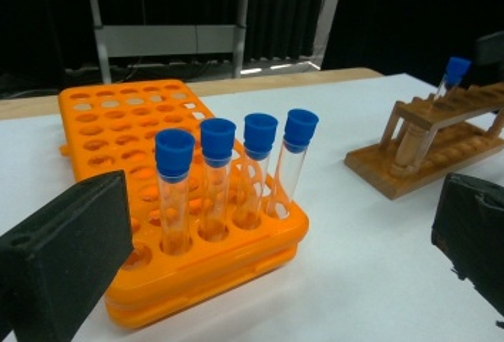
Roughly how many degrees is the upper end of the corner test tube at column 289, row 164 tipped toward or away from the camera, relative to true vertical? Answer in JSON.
{"direction": "toward", "degrees": 3}
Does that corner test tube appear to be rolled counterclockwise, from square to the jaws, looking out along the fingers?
no
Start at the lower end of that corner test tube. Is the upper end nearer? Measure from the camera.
yes
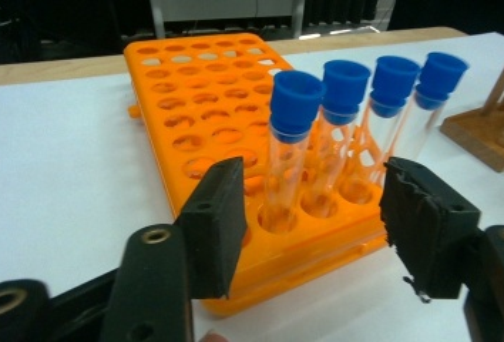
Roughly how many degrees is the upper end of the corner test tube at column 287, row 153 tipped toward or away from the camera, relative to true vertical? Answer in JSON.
{"direction": "toward", "degrees": 4}
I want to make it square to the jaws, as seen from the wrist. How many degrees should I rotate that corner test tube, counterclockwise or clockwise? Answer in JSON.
{"turn": "counterclockwise", "degrees": 6}
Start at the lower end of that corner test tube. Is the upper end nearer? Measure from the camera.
yes
